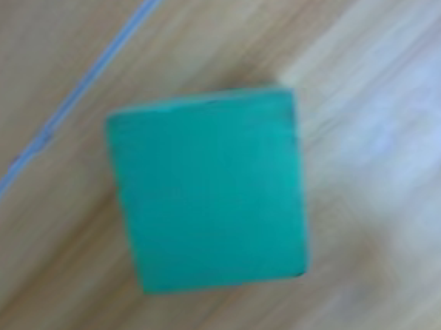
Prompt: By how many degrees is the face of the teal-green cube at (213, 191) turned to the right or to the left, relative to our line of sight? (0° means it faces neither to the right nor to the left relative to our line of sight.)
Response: Left by 2°

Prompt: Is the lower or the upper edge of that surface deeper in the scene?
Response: Lower

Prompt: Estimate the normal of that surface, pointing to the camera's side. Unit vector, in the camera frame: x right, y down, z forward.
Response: x=-0.03, y=0.14, z=-0.99

